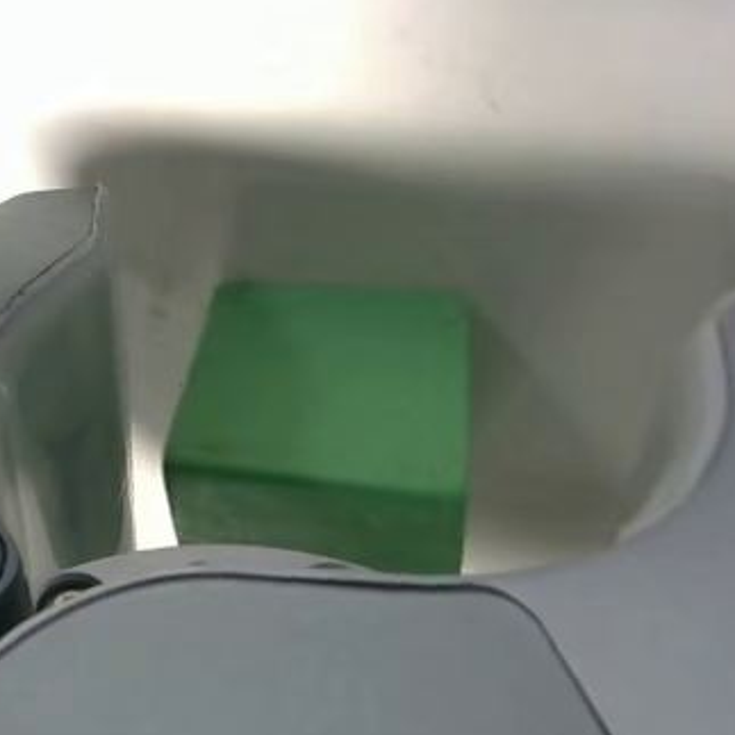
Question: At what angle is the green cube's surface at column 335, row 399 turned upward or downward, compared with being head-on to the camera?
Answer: up by 44 degrees

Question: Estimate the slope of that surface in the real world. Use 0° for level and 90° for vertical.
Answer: 89 degrees

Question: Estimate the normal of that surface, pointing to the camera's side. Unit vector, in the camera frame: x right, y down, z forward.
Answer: (0.07, -0.72, -0.69)

